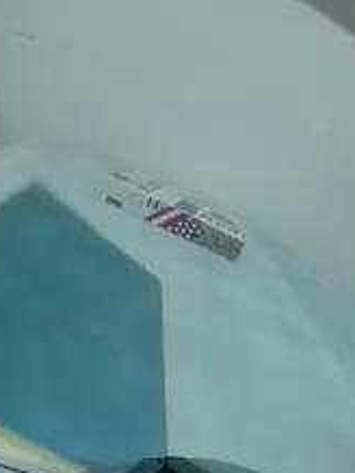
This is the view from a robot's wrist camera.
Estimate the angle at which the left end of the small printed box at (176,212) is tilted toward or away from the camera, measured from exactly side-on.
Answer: 7 degrees away from the camera
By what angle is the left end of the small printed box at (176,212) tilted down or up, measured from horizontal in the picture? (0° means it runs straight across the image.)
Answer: 25 degrees up
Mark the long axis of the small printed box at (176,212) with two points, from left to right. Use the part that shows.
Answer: (106,181) and (244,245)
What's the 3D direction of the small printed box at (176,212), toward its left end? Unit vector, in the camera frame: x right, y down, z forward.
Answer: (-0.90, -0.43, 0.07)
